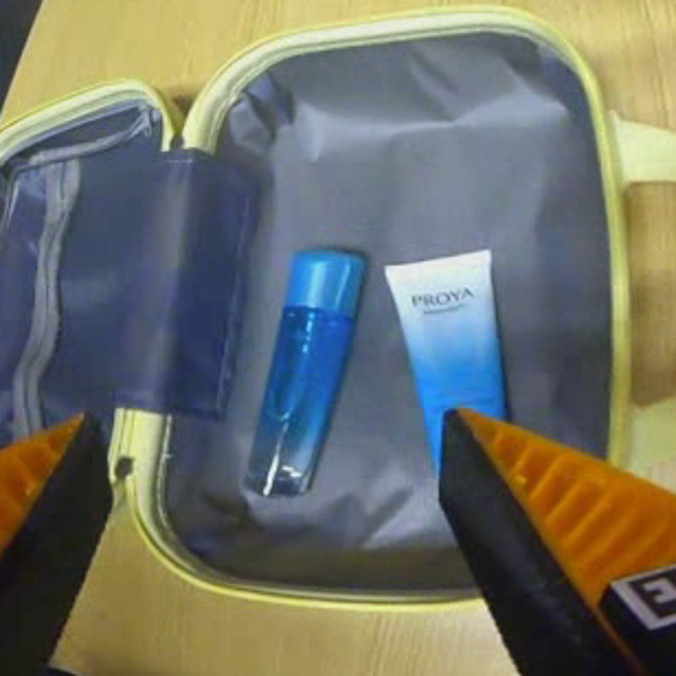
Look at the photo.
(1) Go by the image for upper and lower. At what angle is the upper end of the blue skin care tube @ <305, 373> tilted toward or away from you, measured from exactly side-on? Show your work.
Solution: Ends: upper <331, 249>; lower <275, 497>
Axis, lower to upper (right, down, forward): (0.18, -0.98, -0.04)
Result: 6 degrees toward me
